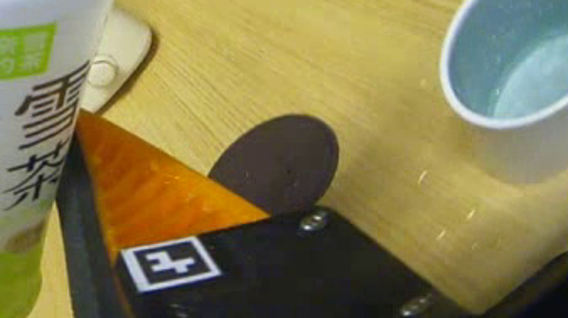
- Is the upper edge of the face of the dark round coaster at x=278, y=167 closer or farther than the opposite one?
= farther
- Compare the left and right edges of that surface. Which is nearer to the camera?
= right
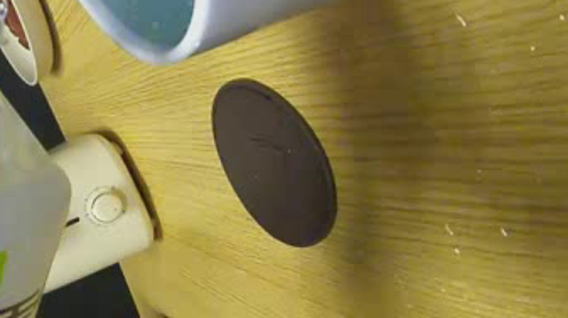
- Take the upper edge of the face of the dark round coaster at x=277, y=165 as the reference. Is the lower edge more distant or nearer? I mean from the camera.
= more distant
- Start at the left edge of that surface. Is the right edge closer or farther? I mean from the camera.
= closer
